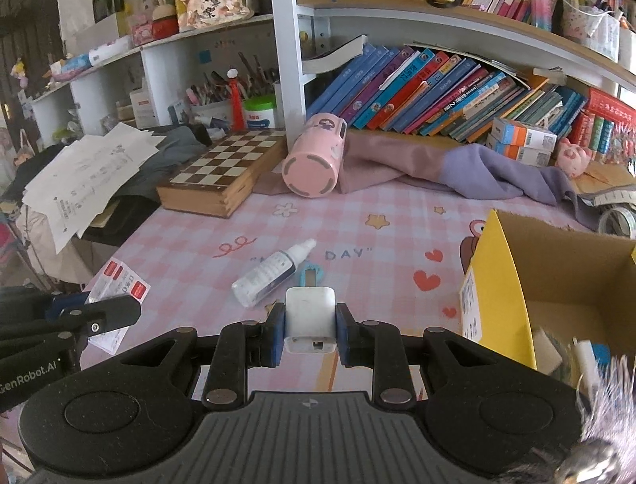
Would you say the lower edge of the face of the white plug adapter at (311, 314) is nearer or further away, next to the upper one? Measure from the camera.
Nearer
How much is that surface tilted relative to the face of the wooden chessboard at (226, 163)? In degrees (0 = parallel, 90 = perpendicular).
7°
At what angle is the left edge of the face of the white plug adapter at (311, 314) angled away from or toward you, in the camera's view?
0°
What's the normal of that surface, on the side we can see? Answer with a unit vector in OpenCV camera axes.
[0.02, -0.70, -0.72]
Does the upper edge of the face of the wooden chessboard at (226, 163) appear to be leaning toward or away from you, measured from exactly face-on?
Away from me
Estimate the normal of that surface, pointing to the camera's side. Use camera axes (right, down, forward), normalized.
[-0.03, -0.77, -0.64]
